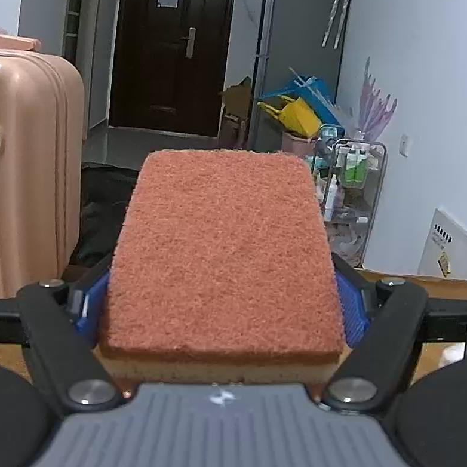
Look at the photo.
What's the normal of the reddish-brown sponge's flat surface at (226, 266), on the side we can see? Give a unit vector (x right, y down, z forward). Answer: x=0.05, y=-0.75, z=-0.66
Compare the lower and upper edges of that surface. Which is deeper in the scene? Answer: Upper
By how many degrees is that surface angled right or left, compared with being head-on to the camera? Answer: 3 deg right
